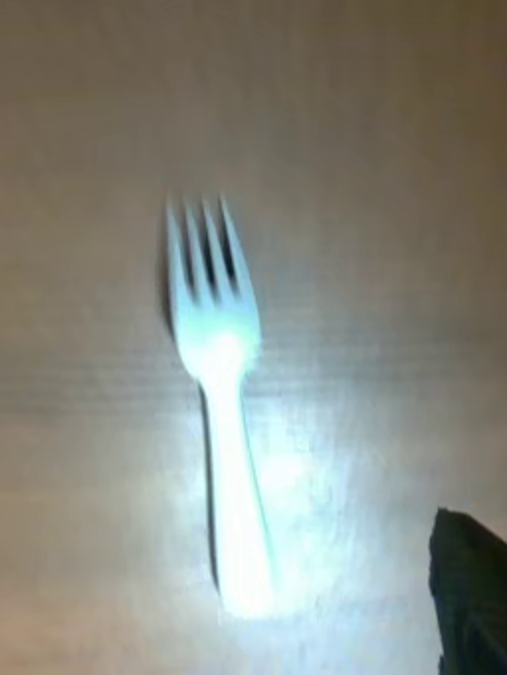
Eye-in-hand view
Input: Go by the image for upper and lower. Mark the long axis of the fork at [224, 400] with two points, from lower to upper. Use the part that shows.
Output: [247, 617] and [202, 199]
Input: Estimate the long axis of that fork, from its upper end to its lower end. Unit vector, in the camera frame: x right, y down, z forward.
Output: (0.07, 0.89, 0.46)
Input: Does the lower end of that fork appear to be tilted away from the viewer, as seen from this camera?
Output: Yes.
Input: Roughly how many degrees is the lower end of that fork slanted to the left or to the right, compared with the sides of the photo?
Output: 6° right.
